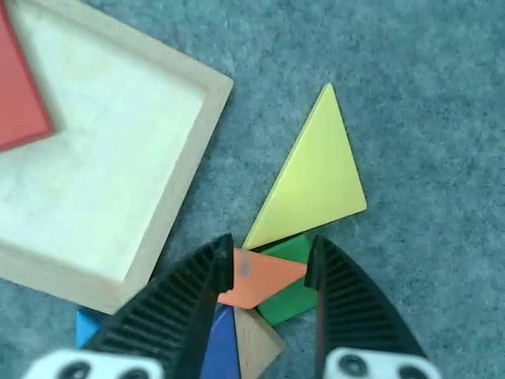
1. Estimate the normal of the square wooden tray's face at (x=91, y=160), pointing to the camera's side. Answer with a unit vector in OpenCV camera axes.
x=0.22, y=-0.02, z=-0.98
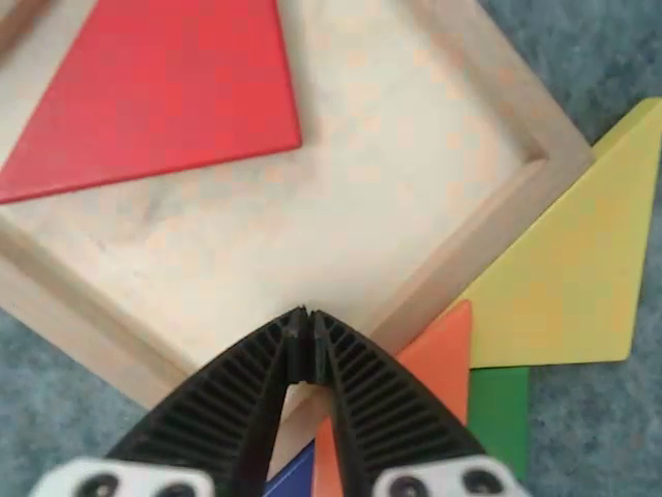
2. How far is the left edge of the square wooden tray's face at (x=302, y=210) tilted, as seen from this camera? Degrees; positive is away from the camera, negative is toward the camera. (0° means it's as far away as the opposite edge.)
-3
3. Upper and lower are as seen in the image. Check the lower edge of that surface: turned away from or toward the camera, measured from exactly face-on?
away
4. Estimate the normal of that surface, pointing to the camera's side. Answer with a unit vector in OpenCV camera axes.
x=0.11, y=0.23, z=-0.97
